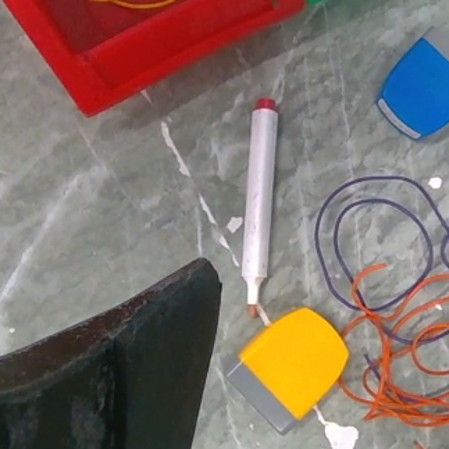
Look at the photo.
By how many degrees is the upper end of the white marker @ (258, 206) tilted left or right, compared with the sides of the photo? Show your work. Ends: upper (265, 98); lower (252, 314)
Result: 4° right
